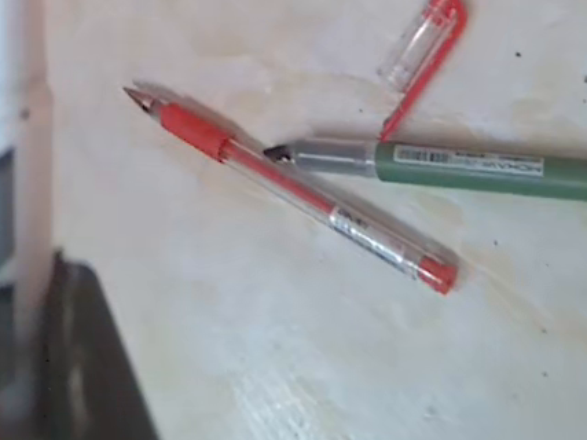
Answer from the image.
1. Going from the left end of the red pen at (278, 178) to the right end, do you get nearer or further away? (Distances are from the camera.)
Nearer.
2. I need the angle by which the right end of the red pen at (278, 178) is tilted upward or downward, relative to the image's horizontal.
32° down.
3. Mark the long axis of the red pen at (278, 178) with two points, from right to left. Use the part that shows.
(453, 286) and (127, 85)
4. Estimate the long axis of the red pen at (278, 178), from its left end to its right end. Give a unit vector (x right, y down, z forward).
[0.78, 0.42, -0.46]
